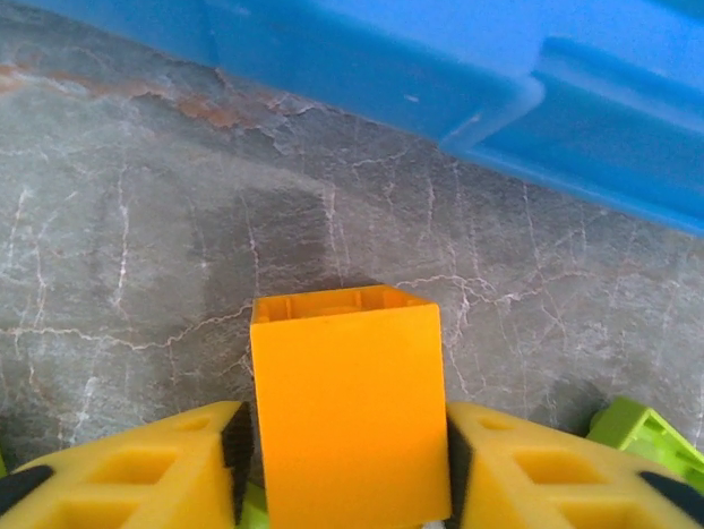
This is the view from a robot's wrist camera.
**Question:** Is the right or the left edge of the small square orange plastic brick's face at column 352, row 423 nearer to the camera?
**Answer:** left

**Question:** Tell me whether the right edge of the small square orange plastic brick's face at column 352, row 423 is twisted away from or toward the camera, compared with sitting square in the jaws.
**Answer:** away

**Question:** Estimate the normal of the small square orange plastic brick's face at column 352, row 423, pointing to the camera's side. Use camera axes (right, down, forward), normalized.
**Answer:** [0.16, 0.03, -0.99]

